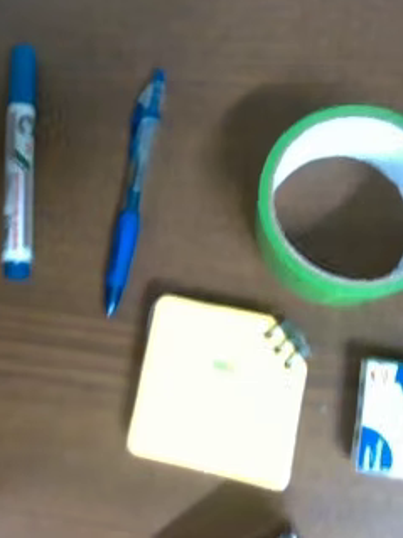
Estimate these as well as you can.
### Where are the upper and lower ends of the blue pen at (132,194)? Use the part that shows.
(156,68) and (110,316)

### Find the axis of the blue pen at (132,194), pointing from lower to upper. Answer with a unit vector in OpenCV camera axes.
(0.15, -0.98, 0.16)

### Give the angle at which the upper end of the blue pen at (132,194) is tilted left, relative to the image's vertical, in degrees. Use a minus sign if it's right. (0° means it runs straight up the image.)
-10

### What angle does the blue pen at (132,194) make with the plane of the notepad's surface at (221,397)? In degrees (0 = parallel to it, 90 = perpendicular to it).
3 deg.

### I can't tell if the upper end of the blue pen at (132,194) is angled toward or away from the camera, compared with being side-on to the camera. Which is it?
Away.

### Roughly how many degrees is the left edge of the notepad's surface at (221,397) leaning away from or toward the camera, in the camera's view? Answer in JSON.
{"direction": "away", "degrees": 2}

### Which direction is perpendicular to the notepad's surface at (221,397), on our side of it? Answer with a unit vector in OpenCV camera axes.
(-0.07, -0.11, -0.99)

